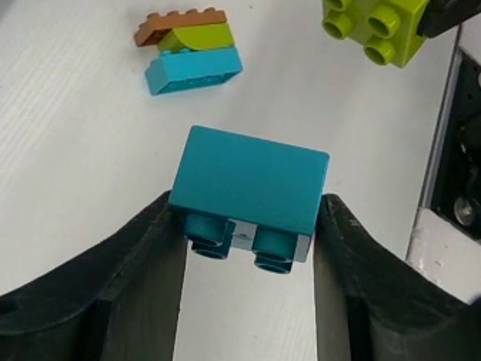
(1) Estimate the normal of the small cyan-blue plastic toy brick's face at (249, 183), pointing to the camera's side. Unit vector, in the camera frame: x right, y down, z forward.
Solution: x=-0.11, y=-0.27, z=-0.95
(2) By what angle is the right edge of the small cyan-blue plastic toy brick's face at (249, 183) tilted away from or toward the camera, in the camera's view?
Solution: 6 degrees toward the camera
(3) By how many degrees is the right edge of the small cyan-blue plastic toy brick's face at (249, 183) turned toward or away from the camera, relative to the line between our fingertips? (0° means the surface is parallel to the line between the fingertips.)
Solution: 4 degrees toward the camera
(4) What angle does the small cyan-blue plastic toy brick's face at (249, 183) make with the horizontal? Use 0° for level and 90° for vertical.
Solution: 37 degrees
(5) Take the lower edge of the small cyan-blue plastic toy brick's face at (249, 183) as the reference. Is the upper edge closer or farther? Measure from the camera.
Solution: Farther
